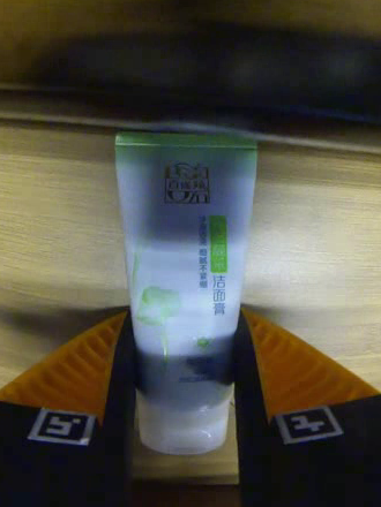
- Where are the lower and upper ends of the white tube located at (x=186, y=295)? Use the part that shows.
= (x=179, y=453) and (x=193, y=132)
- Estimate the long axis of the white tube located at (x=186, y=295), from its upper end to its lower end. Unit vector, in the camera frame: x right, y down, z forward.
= (-0.03, 0.93, 0.36)
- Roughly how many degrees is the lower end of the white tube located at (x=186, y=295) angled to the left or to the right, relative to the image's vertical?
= 2 deg left
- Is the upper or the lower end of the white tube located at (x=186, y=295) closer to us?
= Upper
